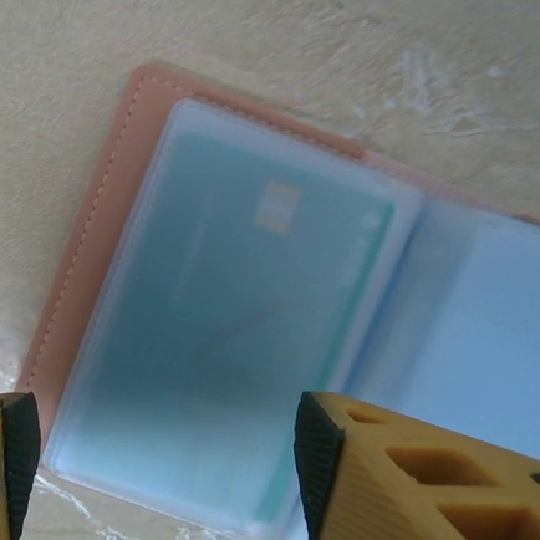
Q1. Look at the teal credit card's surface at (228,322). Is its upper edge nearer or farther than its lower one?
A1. nearer

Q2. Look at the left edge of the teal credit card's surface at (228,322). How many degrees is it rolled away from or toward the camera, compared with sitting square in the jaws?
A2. 0°

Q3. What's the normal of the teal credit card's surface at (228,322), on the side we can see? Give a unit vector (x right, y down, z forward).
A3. [0.19, 0.19, -0.96]

